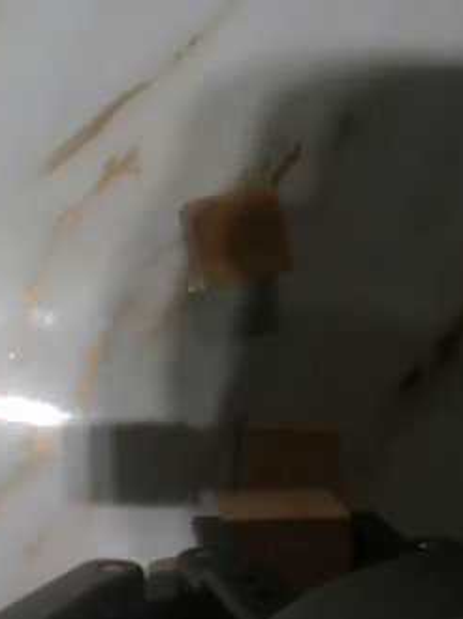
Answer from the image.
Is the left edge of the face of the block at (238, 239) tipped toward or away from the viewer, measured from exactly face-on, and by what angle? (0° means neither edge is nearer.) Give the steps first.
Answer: Normal (right, down, forward): [0.16, 0.00, -0.99]
Result: Toward the viewer by 9 deg.
